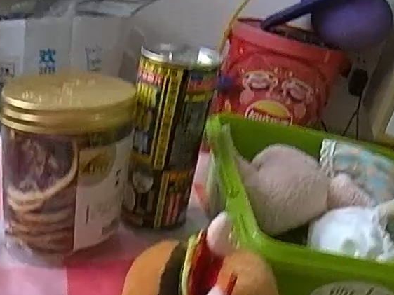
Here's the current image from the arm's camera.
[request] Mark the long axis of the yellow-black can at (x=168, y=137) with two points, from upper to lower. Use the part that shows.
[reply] (x=184, y=45) and (x=155, y=231)
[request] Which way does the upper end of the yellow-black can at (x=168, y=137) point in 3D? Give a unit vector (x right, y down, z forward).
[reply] (0.15, -0.92, -0.37)
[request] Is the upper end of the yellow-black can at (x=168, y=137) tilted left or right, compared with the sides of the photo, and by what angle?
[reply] Right by 9 deg
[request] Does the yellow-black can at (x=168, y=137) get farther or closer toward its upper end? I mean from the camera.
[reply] Closer
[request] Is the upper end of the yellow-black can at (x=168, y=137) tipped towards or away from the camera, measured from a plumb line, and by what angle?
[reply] Away by 1 deg
